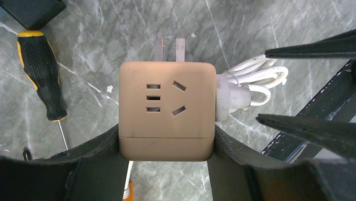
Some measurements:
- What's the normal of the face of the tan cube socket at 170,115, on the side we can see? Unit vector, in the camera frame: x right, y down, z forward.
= x=0.04, y=0.04, z=-1.00
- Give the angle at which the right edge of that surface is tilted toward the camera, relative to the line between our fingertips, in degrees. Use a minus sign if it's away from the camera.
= -2
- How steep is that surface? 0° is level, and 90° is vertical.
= 23°
